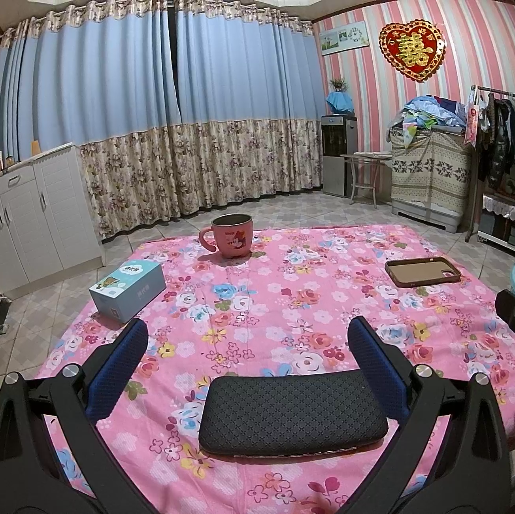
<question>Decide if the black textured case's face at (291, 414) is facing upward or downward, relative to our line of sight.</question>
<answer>Upward.</answer>
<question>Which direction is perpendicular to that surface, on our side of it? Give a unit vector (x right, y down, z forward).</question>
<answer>x=-0.08, y=-0.90, z=-0.43</answer>
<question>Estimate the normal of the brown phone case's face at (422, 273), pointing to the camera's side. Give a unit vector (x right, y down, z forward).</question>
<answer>x=-0.07, y=-0.89, z=-0.45</answer>
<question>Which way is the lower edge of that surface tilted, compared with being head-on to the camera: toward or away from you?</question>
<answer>Toward me.</answer>
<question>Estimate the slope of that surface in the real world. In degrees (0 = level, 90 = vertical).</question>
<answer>1 deg.</answer>
